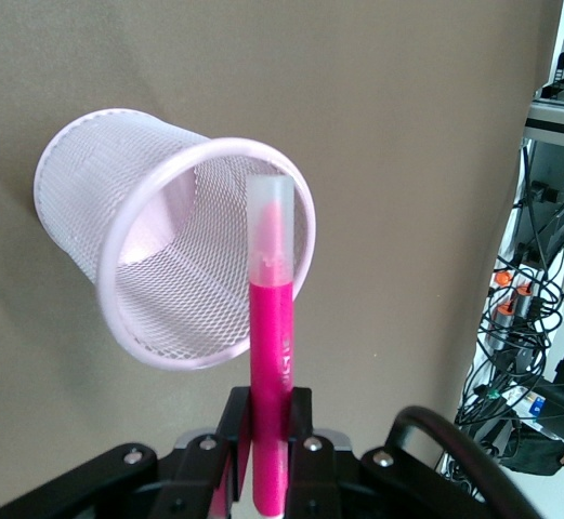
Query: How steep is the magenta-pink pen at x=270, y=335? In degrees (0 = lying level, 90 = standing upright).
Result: 14°.
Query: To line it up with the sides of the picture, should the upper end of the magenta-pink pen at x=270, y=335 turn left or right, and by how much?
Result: Turn it left by 1°.
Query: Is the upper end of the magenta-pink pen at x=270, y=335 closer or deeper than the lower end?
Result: Closer.
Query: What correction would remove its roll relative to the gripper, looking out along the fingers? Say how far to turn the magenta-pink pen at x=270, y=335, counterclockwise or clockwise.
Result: Turn it counterclockwise by 2°.
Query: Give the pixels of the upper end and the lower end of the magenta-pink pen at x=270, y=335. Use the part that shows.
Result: x=272, y=175 and x=268, y=517
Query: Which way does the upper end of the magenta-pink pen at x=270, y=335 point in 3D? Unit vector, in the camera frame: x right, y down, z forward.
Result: (0.02, -0.98, -0.19)
